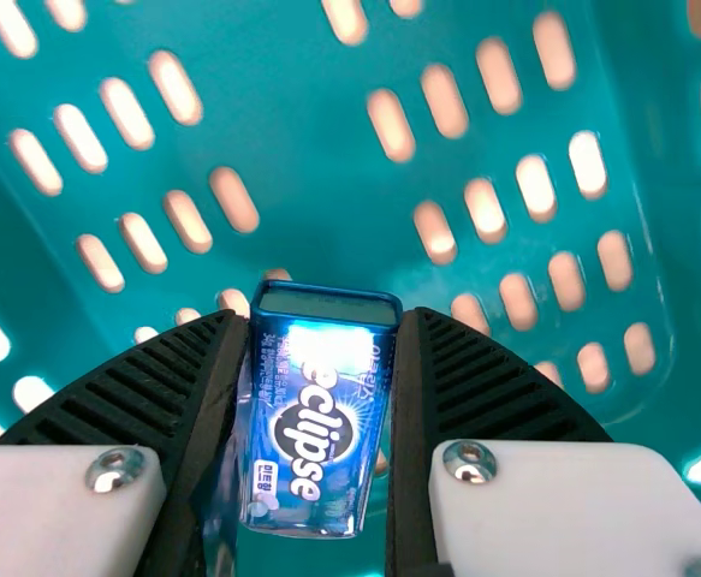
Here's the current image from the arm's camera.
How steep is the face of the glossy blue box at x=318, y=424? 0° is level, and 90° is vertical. 2 degrees
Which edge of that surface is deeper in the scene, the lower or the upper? the lower edge
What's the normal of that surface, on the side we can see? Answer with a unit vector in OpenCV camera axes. [0.00, 0.31, -0.95]
